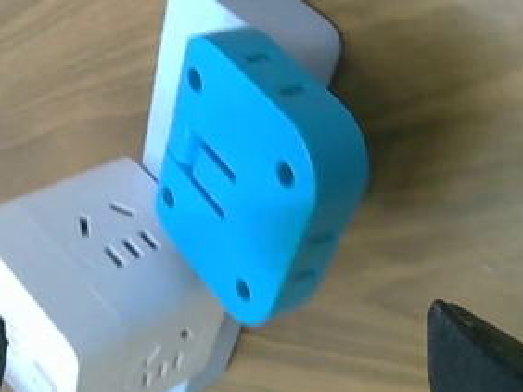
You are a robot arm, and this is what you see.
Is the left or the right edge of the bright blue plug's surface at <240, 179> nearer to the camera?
The right edge
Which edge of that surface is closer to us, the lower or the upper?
The upper edge
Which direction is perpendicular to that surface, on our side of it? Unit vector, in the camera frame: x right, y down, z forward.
[-0.77, 0.27, -0.58]
